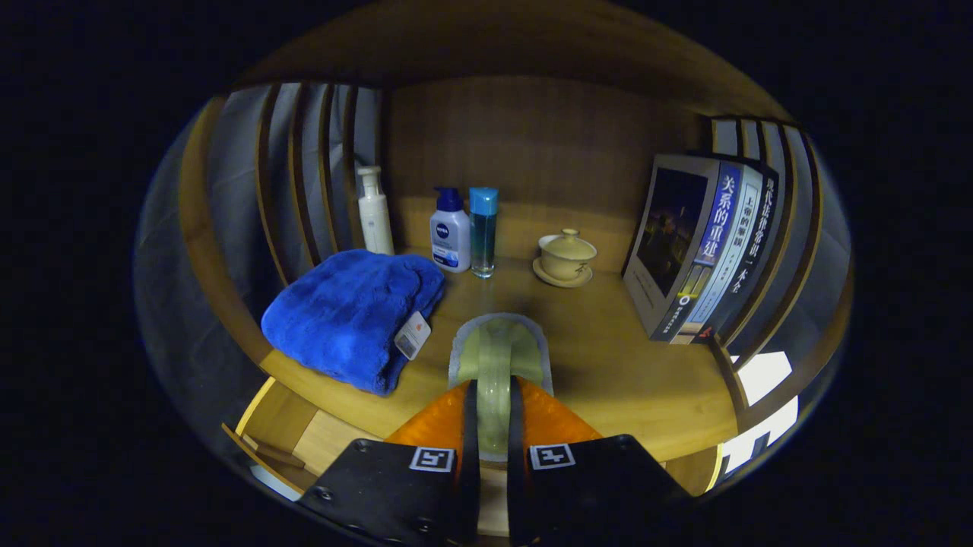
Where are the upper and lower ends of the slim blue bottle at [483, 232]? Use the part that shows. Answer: [486, 187] and [481, 278]
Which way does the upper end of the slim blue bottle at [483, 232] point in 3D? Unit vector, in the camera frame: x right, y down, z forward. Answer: [0.04, -0.80, -0.60]
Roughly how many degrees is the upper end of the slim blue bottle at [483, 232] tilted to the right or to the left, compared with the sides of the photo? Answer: 3° right
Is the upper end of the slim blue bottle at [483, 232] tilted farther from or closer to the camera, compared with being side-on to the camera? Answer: Closer
